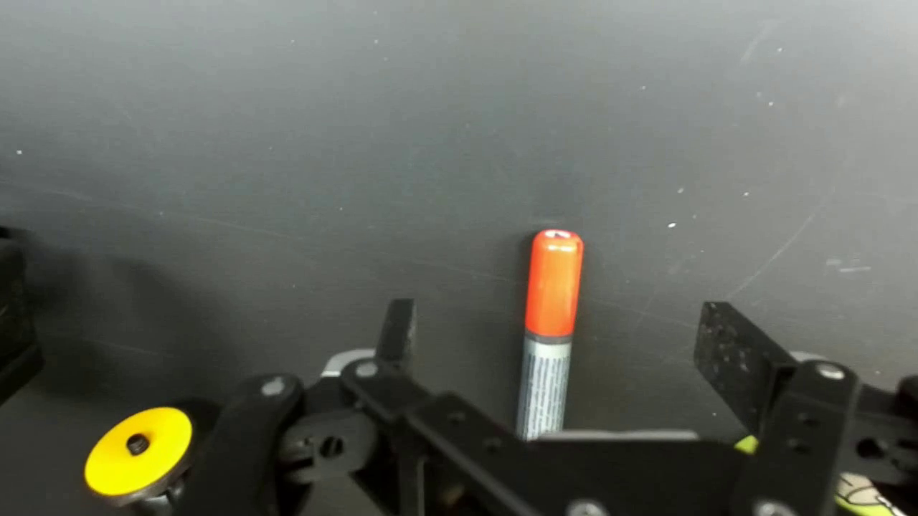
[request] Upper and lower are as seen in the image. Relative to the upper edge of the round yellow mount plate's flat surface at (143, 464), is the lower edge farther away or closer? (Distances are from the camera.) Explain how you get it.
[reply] Normal (right, down, forward): [-0.05, -0.79, -0.61]
Result: Closer.
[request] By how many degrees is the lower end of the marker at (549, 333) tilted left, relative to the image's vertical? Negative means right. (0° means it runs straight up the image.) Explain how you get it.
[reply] Ends: lower (539, 441); upper (558, 229)
Result: 5
